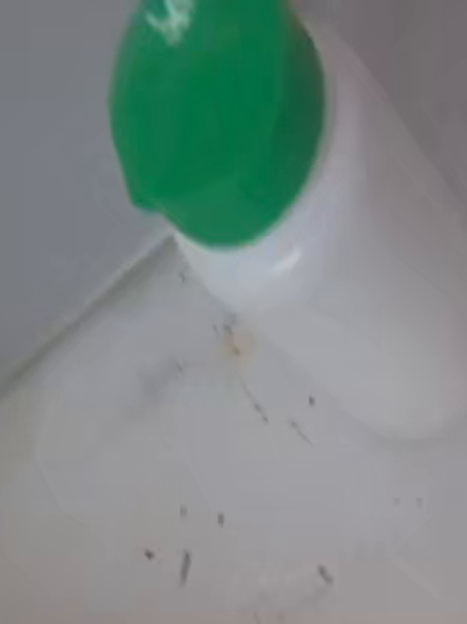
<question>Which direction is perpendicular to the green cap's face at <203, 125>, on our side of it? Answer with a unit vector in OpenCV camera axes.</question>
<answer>(-0.41, -0.19, -0.89)</answer>
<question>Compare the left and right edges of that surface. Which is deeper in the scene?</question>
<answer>Left</answer>
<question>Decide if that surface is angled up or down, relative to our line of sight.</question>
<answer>Up</answer>
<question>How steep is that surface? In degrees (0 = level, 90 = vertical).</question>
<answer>14 deg</answer>
